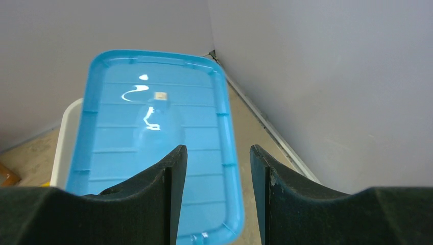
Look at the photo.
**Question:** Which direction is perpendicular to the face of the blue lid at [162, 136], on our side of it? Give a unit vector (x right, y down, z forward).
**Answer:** x=0.15, y=-0.44, z=-0.89

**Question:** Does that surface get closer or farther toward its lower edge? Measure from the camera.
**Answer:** Closer.

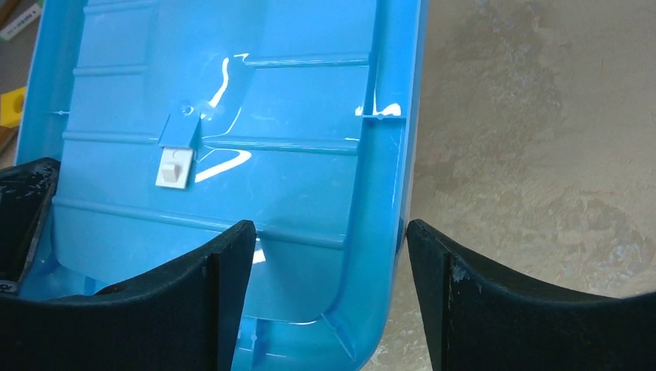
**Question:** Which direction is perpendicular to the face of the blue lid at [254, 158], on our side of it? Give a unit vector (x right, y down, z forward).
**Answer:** x=-0.32, y=-0.10, z=-0.94

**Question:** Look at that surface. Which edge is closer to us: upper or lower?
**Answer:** Lower.

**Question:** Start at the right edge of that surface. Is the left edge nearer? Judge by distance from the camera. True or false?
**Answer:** False.

